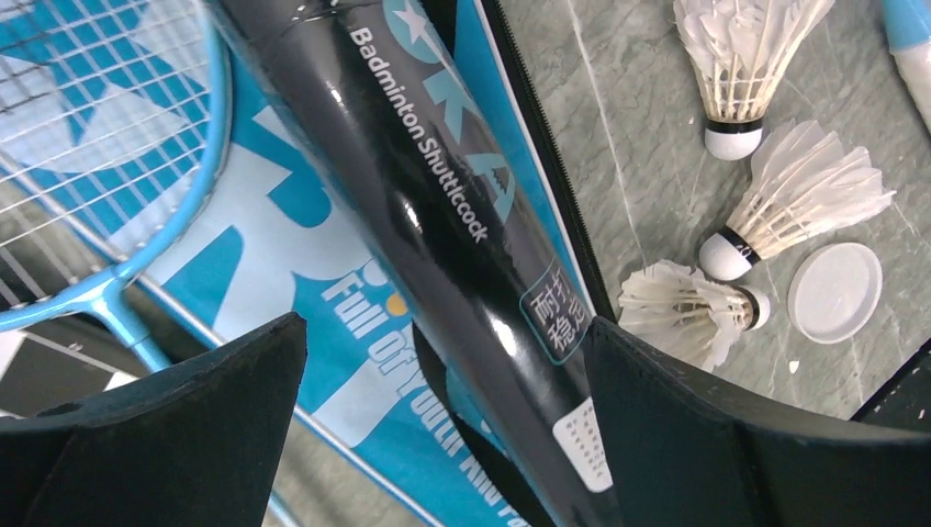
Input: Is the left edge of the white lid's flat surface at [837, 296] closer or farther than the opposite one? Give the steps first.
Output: Normal (right, down, forward): [0.22, 0.25, -0.94]
Result: closer
